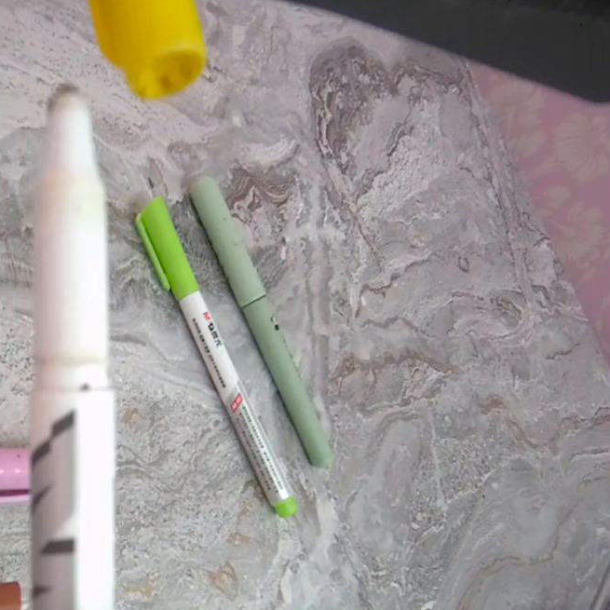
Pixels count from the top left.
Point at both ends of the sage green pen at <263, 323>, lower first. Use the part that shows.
<326, 466> and <198, 178>

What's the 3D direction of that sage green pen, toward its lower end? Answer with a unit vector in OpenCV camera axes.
[0.43, 0.90, 0.03]

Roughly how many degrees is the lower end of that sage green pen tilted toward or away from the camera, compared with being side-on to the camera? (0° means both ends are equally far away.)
2° away

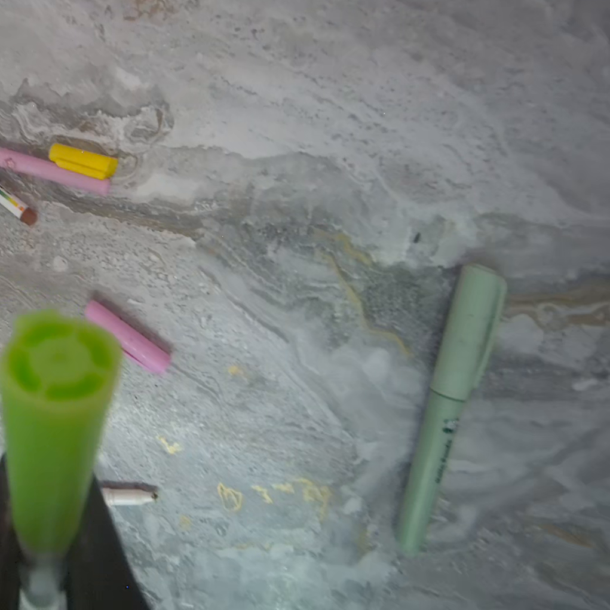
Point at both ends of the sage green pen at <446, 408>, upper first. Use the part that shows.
<489, 267> and <402, 551>

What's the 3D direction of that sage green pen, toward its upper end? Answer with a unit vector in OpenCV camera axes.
[0.22, -0.95, -0.23]

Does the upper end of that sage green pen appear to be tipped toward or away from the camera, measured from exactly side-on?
Toward

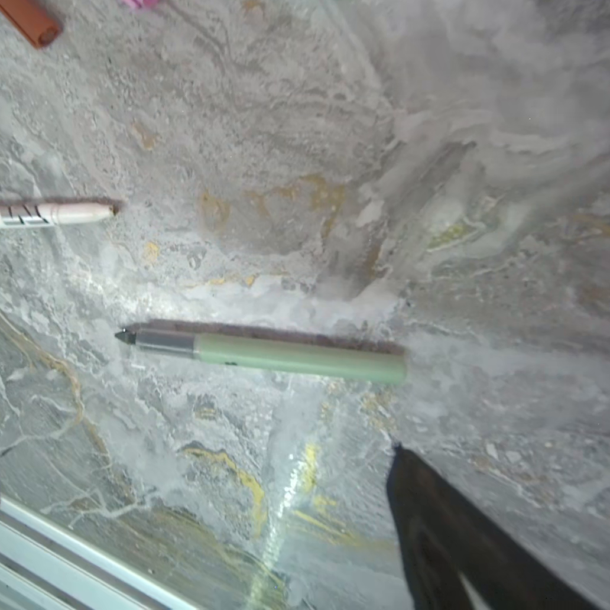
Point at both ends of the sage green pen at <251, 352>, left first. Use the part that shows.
<115, 334> and <405, 373>

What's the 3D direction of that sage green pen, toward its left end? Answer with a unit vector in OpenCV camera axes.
[-1.00, -0.08, -0.02]

